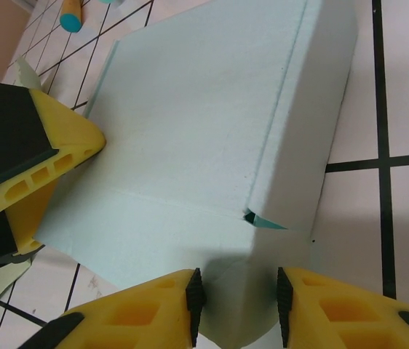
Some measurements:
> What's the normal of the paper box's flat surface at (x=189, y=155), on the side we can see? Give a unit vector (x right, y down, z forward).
x=-0.62, y=-0.33, z=-0.71
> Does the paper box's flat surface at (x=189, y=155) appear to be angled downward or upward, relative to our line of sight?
Up
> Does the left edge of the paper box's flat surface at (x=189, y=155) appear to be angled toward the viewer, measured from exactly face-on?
No
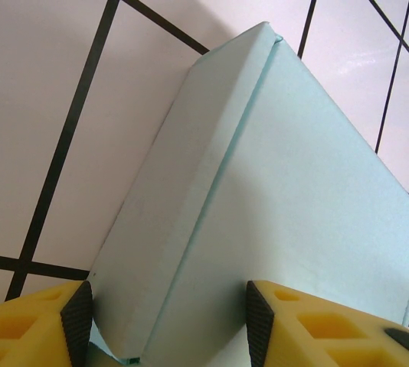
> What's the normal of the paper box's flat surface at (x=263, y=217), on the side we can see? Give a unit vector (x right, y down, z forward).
x=0.60, y=0.06, z=-0.80
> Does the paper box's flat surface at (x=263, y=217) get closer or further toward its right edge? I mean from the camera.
Further
